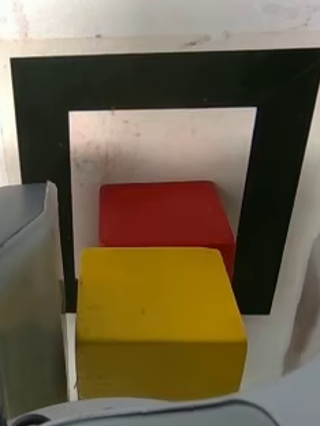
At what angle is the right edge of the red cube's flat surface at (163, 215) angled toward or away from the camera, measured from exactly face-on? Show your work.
Normal (right, down, forward): (0.03, -0.85, -0.53)
Result: away from the camera by 4°

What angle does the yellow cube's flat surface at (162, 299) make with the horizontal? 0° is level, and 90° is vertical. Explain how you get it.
Normal (right, down, forward): (0.05, -0.84, -0.55)
Up: (0.09, 0.50, -0.86)
Result: 87°

